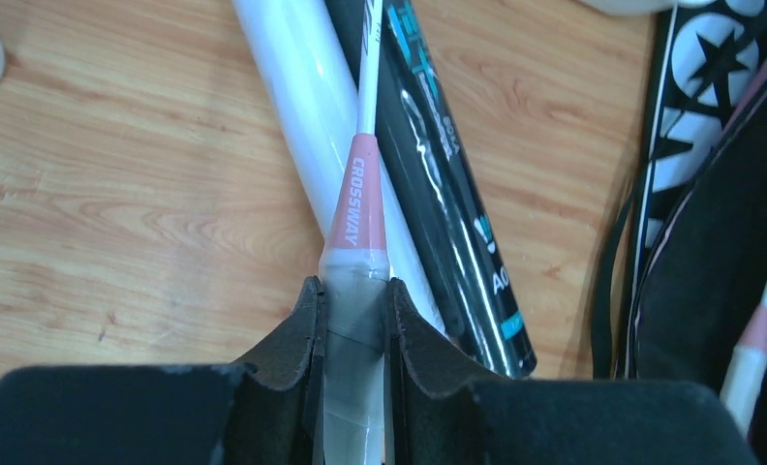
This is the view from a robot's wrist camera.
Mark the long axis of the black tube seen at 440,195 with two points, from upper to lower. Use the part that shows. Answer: 378,4 and 500,382
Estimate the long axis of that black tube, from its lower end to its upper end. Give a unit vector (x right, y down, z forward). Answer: x=-0.32, y=-0.94, z=-0.14
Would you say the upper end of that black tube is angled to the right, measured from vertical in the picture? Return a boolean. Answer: False
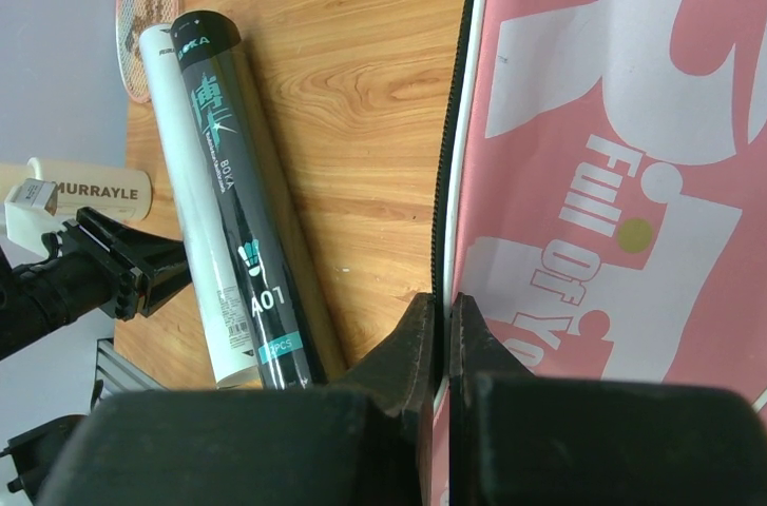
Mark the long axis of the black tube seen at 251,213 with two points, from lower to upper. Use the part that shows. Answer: 296,391 and 201,11
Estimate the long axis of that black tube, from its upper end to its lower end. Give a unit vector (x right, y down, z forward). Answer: x=0.30, y=0.90, z=-0.32
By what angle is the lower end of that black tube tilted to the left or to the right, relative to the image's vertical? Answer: Right by 14 degrees.
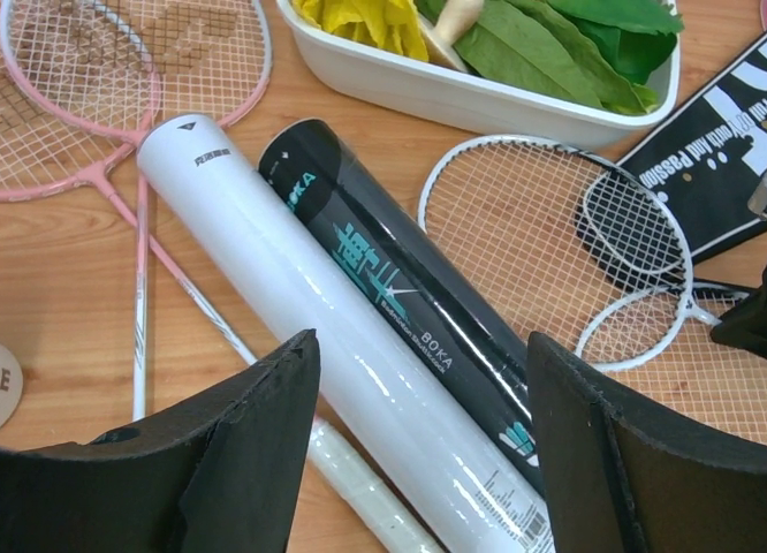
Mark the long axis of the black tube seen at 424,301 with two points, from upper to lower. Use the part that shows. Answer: 286,128 and 564,477
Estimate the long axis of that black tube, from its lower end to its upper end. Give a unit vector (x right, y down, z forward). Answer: x=-0.60, y=-0.77, z=0.20
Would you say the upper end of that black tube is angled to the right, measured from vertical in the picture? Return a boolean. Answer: False
